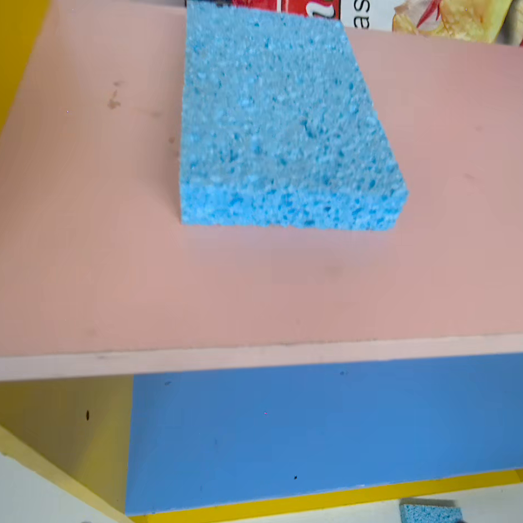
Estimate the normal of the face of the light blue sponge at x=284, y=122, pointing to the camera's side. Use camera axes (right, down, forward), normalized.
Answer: x=0.12, y=-0.65, z=-0.75
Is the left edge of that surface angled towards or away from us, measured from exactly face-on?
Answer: Towards.
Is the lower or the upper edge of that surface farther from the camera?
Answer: Upper.
